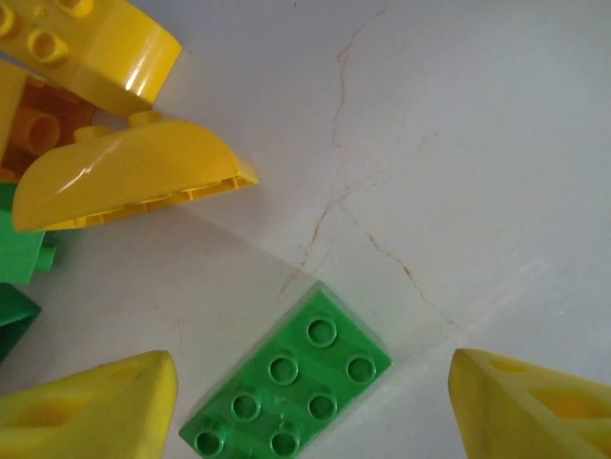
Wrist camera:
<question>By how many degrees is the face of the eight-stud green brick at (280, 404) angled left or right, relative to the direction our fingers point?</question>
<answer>1° left</answer>
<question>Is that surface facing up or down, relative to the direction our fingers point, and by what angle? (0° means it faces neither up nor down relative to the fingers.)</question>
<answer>23° up</answer>
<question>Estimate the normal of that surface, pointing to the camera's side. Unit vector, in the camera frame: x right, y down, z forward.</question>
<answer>(-0.04, 0.05, -1.00)</answer>
